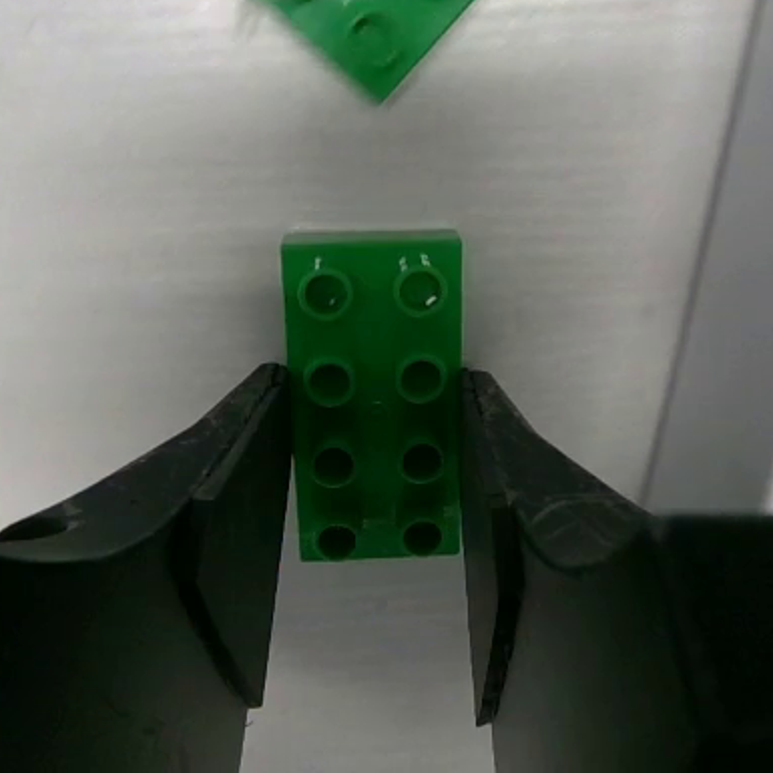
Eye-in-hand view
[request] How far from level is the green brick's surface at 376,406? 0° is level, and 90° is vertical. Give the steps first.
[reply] Normal (right, down, forward): [0.01, 0.37, -0.93]
Up: [-0.01, 0.40, -0.92]
Result: 2 deg
